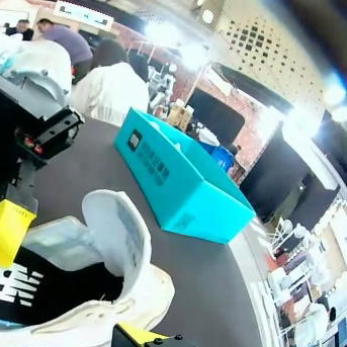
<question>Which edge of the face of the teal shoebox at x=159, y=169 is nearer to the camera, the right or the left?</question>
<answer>the right edge</answer>
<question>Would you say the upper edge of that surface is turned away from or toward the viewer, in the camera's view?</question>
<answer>away from the viewer</answer>
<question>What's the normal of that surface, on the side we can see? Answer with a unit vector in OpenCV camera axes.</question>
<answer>[-0.66, -0.28, -0.69]</answer>
